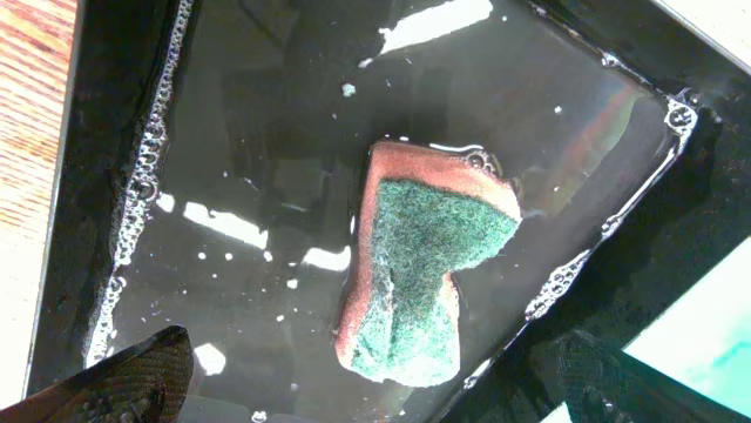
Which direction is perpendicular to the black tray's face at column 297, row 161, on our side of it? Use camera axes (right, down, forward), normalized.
x=0.08, y=0.49, z=-0.87
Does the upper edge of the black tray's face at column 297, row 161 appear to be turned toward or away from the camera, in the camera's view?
toward
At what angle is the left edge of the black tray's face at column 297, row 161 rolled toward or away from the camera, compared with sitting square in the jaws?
5 deg toward
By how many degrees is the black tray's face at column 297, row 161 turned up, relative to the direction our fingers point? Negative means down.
-3
